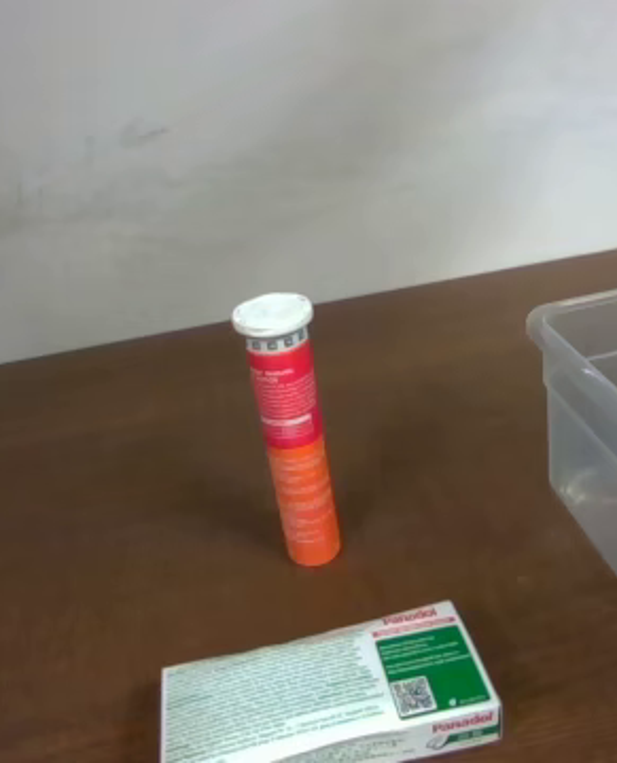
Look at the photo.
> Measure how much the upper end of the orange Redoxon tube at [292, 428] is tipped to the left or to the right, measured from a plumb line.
to the right by 1 degree
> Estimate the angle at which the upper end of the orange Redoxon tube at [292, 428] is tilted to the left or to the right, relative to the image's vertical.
to the left by 10 degrees
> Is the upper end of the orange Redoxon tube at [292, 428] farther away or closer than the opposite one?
closer
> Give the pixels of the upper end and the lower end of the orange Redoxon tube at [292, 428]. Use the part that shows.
[269, 294] and [315, 565]
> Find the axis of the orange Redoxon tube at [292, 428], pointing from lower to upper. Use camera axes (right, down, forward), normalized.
[-0.12, -0.84, -0.53]
